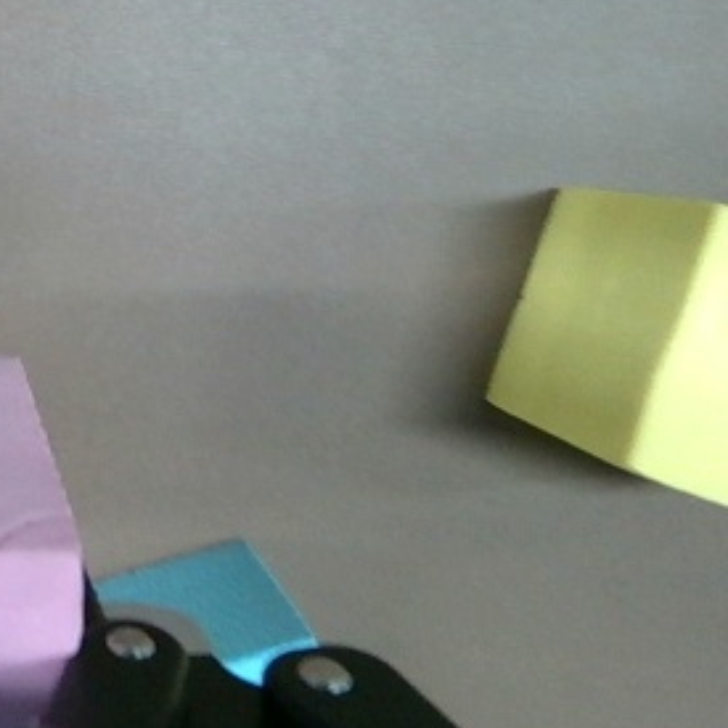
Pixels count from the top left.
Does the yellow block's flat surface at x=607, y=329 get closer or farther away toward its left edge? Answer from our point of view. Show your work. Normal (right, down, forward): (-0.86, -0.26, -0.43)
Result: Farther away
